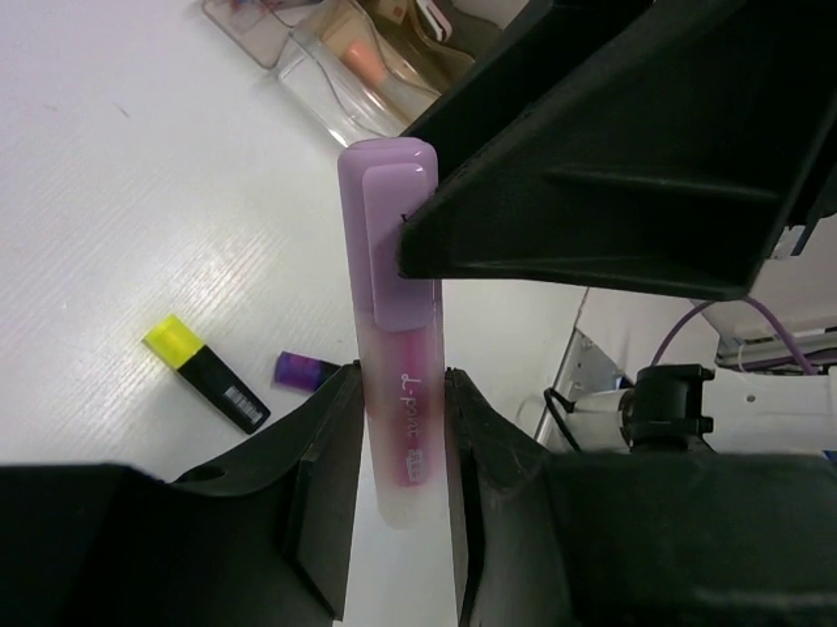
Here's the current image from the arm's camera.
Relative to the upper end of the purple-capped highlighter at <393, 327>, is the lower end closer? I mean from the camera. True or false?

false

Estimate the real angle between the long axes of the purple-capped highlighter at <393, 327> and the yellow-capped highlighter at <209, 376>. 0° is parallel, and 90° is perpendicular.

37 deg

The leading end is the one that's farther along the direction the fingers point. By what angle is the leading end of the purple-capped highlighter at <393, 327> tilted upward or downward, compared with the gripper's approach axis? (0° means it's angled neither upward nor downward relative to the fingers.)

upward by 70 deg

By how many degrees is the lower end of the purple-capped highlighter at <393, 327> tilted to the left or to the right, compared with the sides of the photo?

to the right by 7 deg

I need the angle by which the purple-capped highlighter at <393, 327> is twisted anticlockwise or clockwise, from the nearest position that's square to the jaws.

anticlockwise by 4 deg

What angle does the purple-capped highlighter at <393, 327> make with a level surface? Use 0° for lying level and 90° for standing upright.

33 deg

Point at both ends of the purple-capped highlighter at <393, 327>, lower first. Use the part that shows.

<416, 517> and <371, 139>

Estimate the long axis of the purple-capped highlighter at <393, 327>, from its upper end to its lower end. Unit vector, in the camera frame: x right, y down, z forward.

[0.08, 0.86, 0.50]

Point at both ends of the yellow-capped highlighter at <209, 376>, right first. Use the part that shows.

<261, 424> and <155, 326>

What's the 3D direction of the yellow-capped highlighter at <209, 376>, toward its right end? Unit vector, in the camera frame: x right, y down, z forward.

[0.65, 0.72, 0.25]

